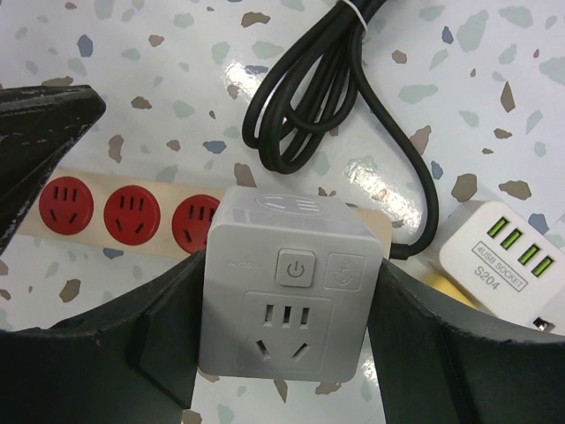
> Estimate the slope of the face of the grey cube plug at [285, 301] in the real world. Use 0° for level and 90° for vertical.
12 degrees.
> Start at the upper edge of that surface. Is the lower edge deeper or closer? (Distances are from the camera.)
Deeper.
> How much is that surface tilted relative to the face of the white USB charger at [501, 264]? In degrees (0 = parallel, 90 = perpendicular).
12 degrees.
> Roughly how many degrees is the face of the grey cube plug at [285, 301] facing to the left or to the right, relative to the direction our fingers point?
5 degrees to the right.
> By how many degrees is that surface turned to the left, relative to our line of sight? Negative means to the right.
-3
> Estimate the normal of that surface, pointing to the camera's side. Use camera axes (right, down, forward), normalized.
(0.04, 0.11, -0.99)
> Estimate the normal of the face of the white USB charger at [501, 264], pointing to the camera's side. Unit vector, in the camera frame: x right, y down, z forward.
(-0.13, 0.00, -0.99)
